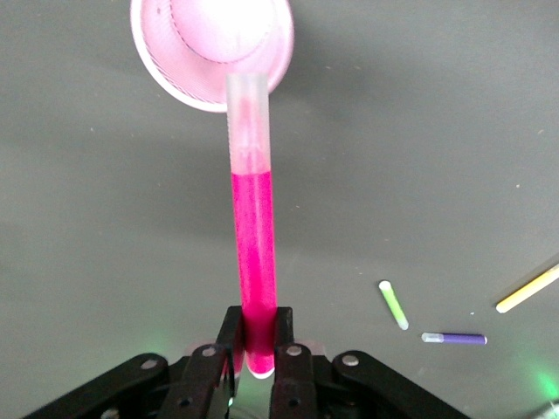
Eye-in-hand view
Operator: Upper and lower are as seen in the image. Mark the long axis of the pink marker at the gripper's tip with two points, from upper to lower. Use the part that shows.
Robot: (245, 73) and (262, 377)
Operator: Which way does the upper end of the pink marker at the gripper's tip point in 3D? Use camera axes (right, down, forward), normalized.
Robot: x=-0.03, y=-0.95, z=-0.31
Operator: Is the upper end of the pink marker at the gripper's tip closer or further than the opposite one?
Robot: Closer.
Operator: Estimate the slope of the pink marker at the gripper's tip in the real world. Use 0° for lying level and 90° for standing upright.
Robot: 20 degrees.
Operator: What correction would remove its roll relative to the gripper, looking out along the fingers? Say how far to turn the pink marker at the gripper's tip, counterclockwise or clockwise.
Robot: 0 degrees.
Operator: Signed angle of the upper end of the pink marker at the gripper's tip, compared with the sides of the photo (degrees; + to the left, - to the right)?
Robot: 3
